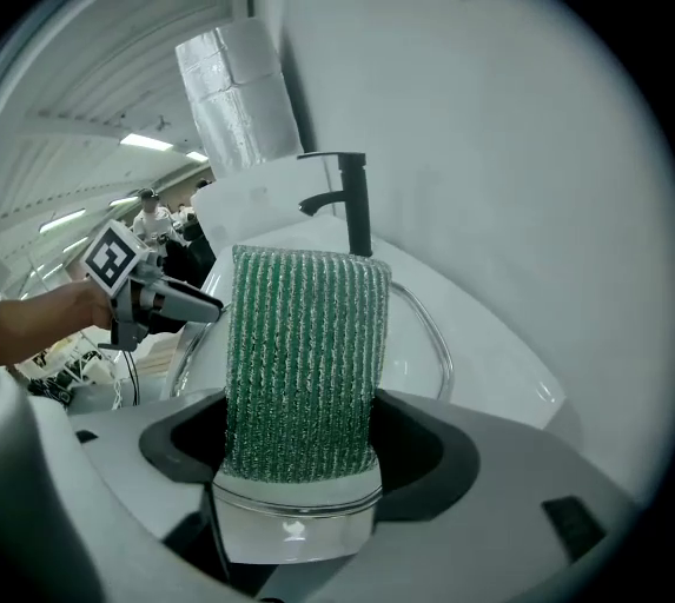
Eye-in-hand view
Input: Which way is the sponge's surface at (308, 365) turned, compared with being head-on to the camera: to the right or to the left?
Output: to the right
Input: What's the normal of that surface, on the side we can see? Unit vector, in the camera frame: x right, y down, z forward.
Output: [0.30, -0.14, -0.94]
